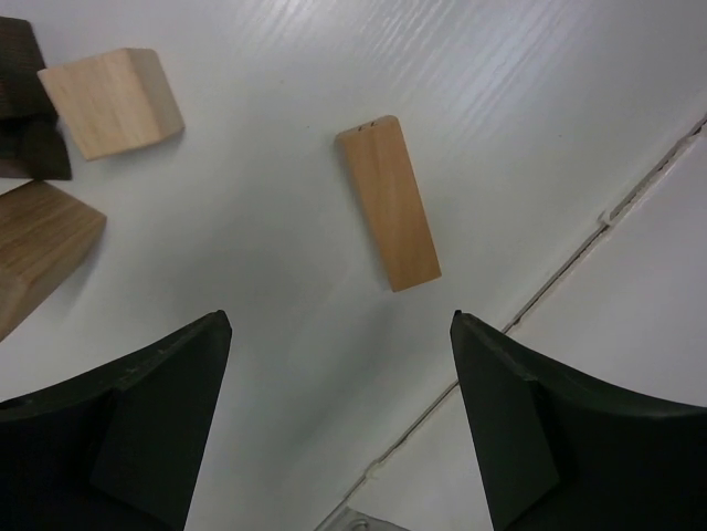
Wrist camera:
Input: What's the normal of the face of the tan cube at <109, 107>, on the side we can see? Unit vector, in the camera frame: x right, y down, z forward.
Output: [0.03, 0.41, -0.91]
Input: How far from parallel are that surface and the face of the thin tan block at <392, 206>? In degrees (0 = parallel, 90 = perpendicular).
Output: 4 degrees
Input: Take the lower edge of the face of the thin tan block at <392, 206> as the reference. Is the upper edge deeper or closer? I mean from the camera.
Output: closer
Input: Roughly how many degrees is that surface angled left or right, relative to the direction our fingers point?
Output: 6 degrees right
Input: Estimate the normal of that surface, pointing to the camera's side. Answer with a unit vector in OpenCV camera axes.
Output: [0.10, 0.44, -0.89]
